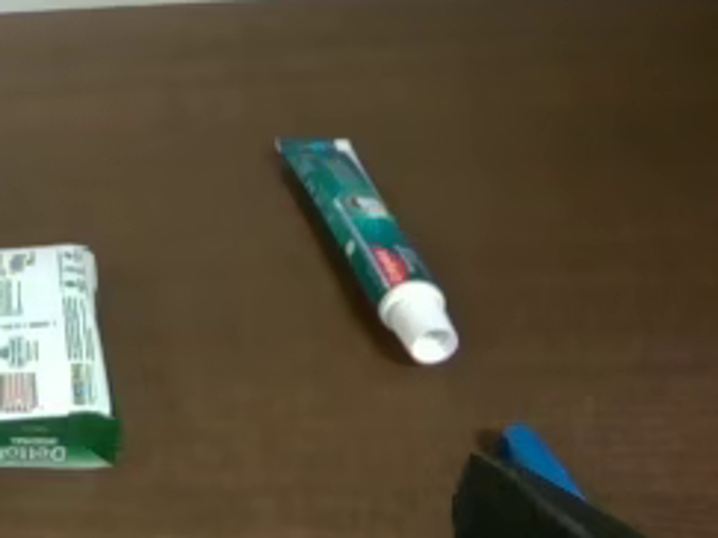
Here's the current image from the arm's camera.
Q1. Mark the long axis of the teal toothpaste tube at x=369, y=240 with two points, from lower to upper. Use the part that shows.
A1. x=444, y=359 and x=299, y=128

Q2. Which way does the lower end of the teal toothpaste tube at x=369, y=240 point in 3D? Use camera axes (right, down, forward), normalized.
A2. (0.31, 0.58, -0.75)

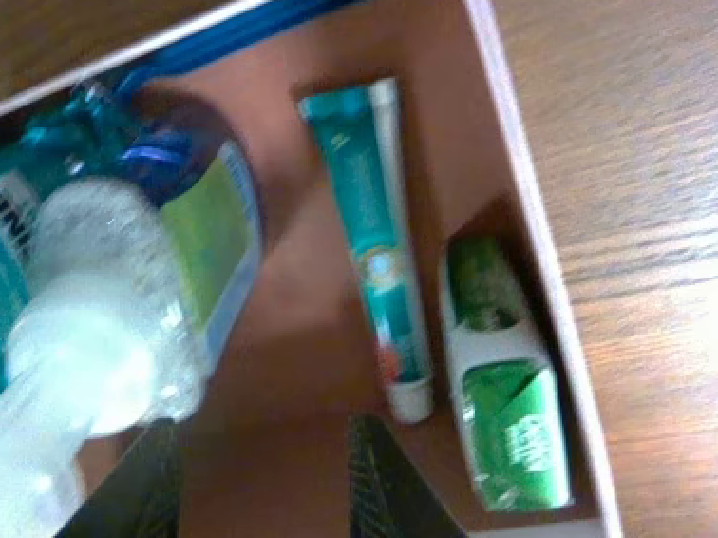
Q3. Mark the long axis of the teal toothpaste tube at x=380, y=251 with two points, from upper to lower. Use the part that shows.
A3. x=344, y=87 and x=417, y=422

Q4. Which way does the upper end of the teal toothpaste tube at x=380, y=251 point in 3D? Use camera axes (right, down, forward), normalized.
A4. (-0.20, -0.91, -0.36)

